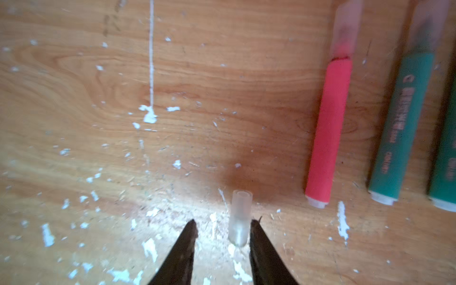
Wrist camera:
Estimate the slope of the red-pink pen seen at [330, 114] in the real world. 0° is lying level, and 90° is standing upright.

2 degrees

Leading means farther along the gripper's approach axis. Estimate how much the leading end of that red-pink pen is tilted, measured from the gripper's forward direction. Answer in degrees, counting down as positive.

-65

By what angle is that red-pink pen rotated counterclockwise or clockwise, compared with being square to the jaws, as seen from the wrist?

10 degrees clockwise

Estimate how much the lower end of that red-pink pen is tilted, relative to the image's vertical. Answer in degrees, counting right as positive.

-9

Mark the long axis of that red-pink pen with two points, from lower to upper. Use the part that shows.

[316, 207] and [348, 0]

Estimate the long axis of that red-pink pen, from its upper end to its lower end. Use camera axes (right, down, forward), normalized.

[-0.15, 0.99, 0.04]

